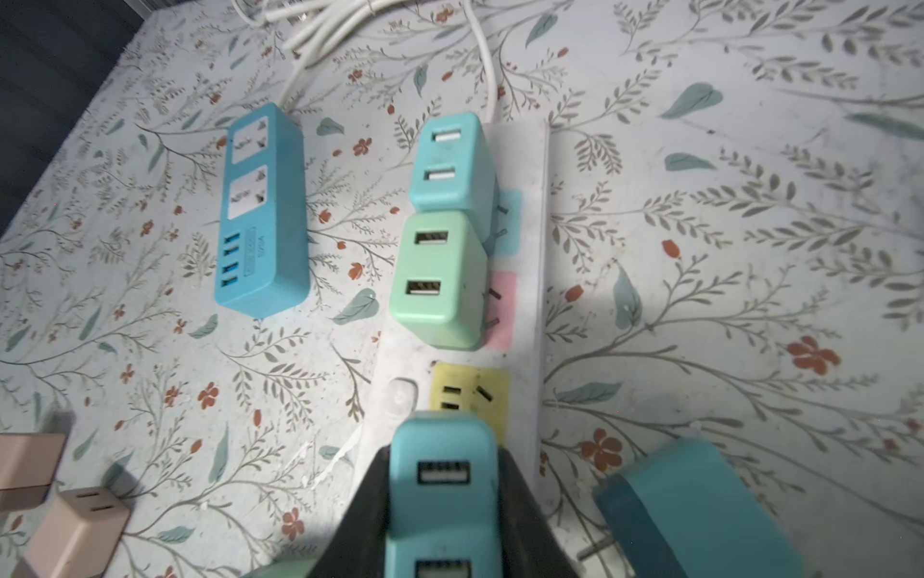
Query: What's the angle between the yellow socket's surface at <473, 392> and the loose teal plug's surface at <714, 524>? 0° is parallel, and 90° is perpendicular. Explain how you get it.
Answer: Normal (right, down, forward): x=-0.27, y=-0.33, z=-0.90
Other normal: x=-0.21, y=-0.36, z=-0.91
Result: 4 degrees.
